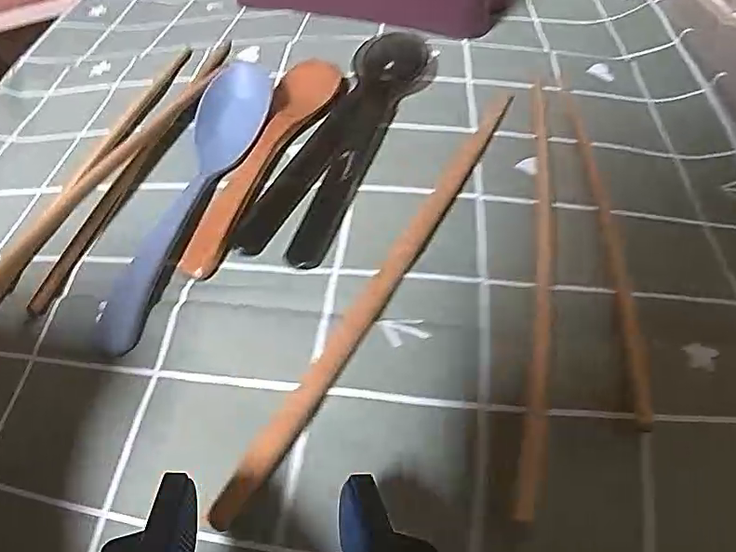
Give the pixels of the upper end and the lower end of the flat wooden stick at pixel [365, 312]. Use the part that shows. [509, 93] and [212, 527]
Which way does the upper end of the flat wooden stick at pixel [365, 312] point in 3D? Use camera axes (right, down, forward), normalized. (0.47, -0.65, 0.60)
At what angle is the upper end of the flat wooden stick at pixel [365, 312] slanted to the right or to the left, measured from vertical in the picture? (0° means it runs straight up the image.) To the right by 34°
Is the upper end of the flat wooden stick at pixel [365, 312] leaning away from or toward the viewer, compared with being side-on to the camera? Away from the viewer
